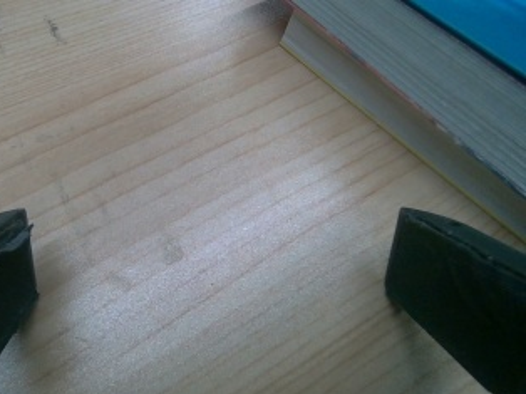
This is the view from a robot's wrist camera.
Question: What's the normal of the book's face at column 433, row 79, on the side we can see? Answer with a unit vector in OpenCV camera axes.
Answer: (-0.74, 0.45, -0.51)

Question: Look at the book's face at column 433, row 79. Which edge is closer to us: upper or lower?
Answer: upper

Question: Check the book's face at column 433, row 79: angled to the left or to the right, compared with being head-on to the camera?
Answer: left

